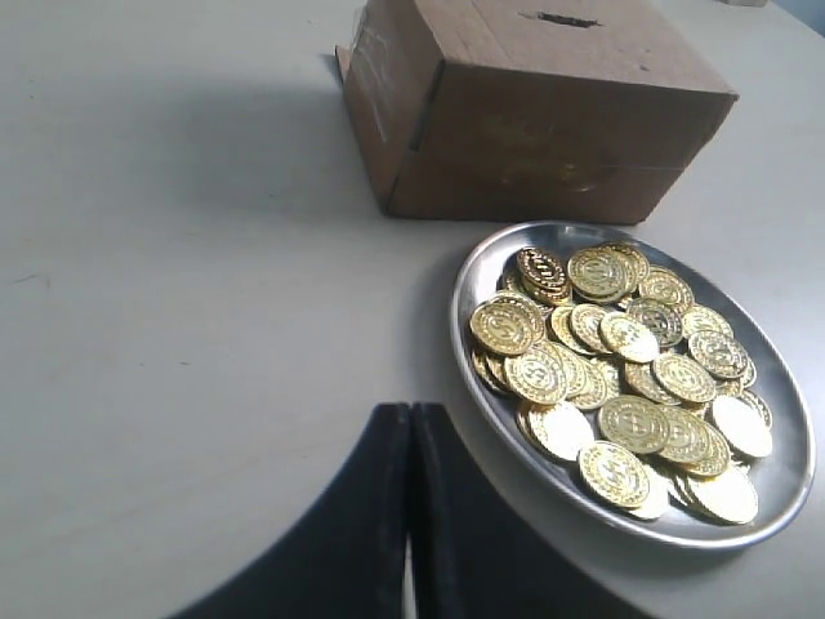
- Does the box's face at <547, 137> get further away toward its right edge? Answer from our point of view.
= Yes.
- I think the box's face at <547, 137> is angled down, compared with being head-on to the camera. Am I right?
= Yes.
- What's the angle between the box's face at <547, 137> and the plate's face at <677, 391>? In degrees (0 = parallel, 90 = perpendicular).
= 90 degrees.
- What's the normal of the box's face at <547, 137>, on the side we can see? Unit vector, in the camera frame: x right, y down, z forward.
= x=0.25, y=0.77, z=-0.58
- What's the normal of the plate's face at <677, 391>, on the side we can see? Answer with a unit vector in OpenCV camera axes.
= x=0.25, y=-0.64, z=-0.73
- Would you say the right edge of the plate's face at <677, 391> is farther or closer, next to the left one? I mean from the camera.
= Farther.
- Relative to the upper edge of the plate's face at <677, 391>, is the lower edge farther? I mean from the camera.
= No.
